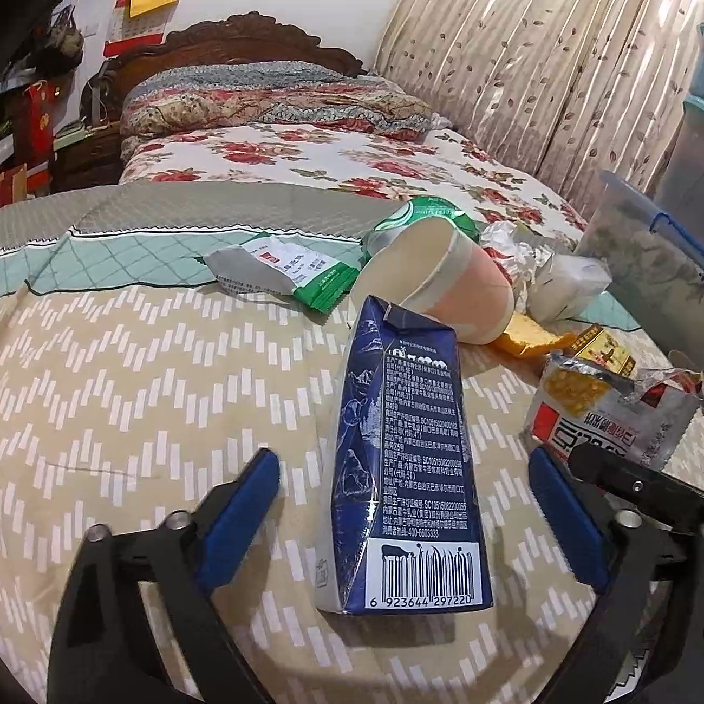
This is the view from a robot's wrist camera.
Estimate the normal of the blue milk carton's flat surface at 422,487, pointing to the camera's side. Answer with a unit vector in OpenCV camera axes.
[0.23, -0.66, -0.72]
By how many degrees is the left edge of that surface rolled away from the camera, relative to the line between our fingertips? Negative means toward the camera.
-19
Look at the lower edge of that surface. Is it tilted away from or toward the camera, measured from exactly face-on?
toward
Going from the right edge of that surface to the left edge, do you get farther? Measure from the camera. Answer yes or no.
no
